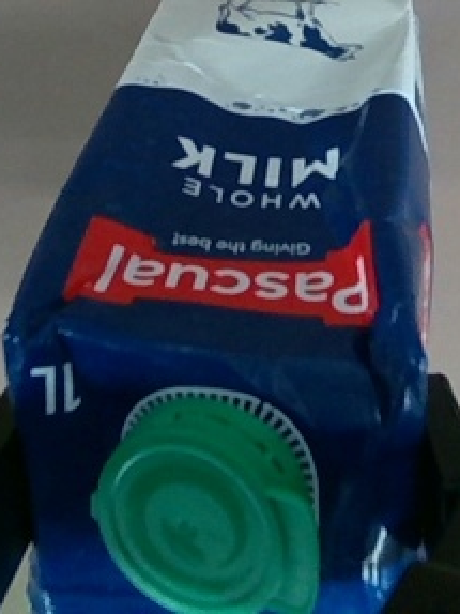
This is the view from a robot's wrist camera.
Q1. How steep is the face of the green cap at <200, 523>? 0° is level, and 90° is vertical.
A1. 12 degrees

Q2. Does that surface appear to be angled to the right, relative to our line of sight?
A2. no

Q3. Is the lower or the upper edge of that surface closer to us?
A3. upper

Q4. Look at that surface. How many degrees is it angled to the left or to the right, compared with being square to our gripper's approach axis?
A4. 10 degrees left

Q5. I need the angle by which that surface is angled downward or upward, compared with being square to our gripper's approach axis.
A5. 10 degrees down

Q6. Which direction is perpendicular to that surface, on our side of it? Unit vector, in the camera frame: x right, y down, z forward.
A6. x=-0.22, y=0.50, z=-0.84

